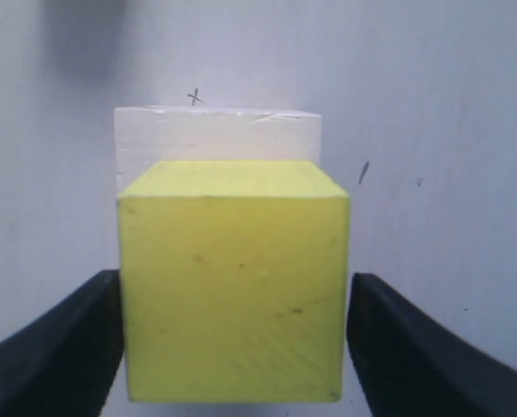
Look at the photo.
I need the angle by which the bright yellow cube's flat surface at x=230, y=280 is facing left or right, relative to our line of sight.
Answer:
right by 1 deg
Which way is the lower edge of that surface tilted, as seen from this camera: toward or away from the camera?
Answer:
away
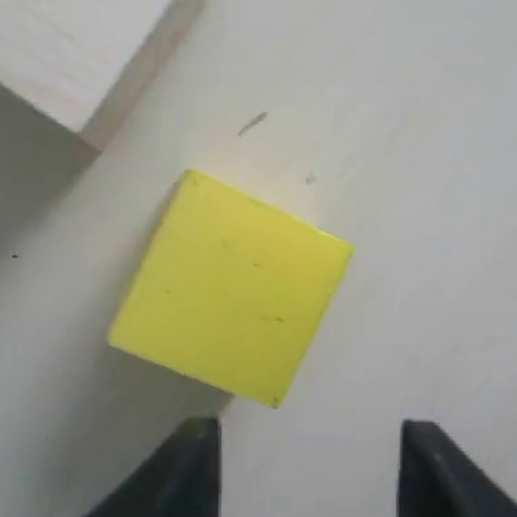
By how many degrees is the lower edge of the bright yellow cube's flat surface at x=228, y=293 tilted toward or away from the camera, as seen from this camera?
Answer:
away by 7 deg
